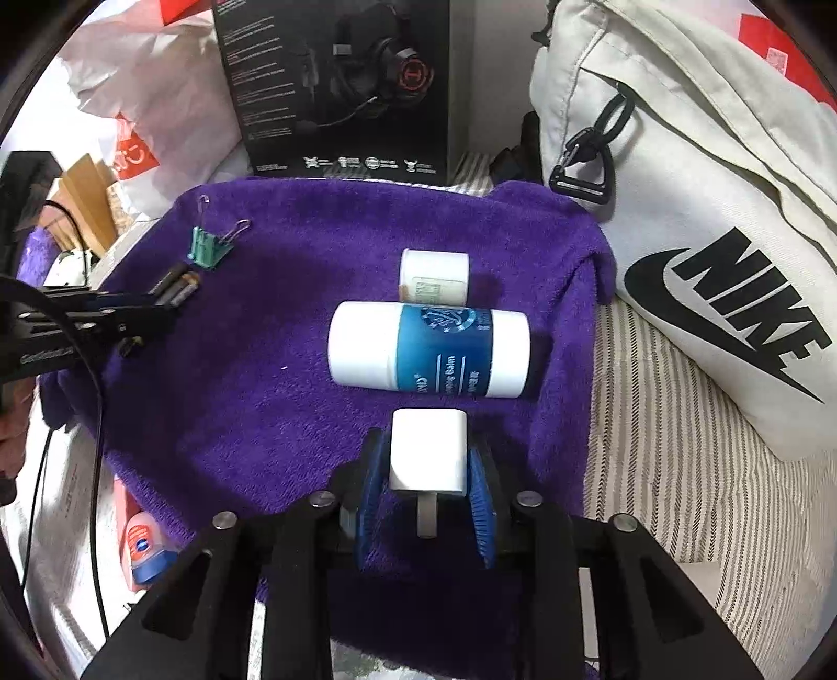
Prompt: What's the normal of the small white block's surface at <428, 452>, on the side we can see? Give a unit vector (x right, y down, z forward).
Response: x=-0.09, y=-0.55, z=-0.83

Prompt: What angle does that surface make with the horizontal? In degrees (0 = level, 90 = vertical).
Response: 4 degrees

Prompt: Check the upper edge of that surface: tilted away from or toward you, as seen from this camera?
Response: Away from me

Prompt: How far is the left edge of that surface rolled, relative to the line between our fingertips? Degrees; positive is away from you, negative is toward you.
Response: 5

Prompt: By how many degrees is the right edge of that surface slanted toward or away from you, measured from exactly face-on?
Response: Toward me by 4 degrees

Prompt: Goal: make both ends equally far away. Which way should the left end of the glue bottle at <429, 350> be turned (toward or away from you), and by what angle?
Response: Turn it toward me by 4 degrees

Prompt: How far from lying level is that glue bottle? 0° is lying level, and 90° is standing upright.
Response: 0 degrees

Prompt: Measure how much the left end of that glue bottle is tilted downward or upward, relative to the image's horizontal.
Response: Upward by 6 degrees

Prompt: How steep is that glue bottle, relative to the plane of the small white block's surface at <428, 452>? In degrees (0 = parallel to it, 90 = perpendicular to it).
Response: 4 degrees

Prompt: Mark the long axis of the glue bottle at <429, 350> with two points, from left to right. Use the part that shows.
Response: <328, 340> and <529, 361>

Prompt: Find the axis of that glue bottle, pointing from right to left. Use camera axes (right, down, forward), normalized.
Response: x=-0.99, y=-0.10, z=0.10

